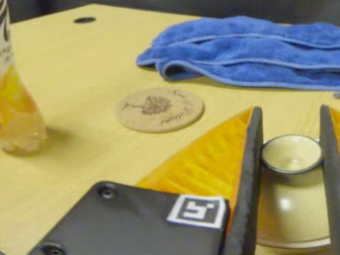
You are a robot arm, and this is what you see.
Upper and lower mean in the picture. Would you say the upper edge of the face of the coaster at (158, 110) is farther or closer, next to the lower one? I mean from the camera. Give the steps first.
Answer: Normal (right, down, forward): [-0.18, -0.79, -0.59]
Result: farther
